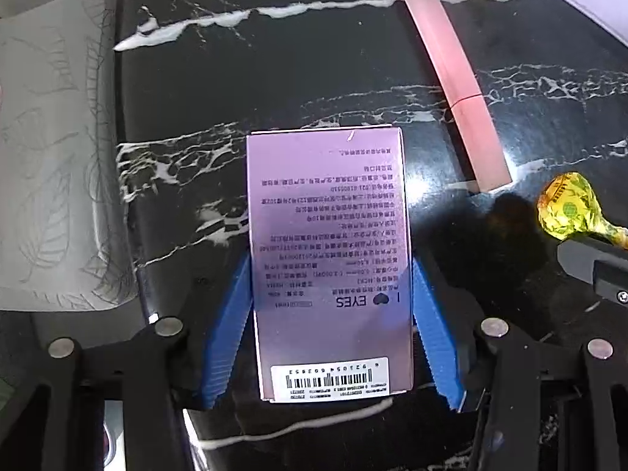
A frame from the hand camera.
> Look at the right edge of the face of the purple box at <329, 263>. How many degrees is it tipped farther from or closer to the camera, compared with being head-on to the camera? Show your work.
Normal (right, down, forward): [0.00, 0.02, -1.00]
Result: 2 degrees farther
